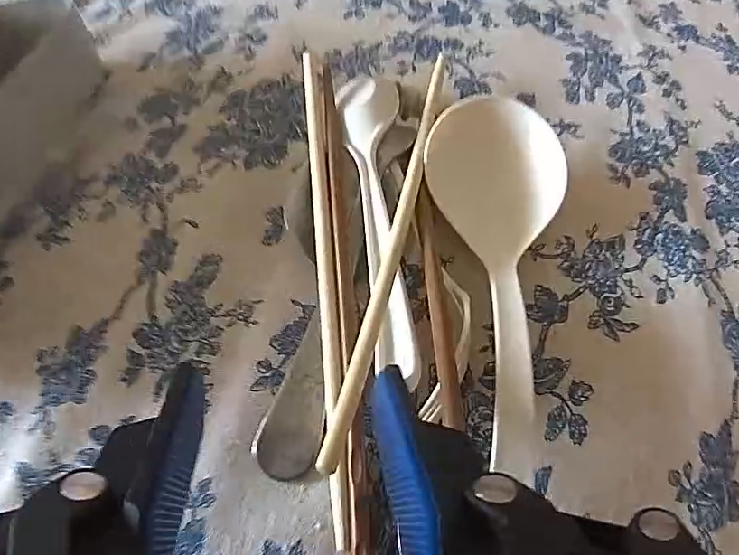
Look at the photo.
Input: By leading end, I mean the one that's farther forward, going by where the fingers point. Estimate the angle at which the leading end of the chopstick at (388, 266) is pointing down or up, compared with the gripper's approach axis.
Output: 41 degrees up
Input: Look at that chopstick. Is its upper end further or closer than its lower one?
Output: Further
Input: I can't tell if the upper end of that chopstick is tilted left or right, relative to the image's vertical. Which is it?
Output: Right
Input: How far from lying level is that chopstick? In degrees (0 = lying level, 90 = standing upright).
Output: 2 degrees
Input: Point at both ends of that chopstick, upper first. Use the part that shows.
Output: (443, 56) and (323, 474)
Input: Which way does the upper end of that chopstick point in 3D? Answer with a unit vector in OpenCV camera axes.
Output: (0.25, -0.81, 0.53)
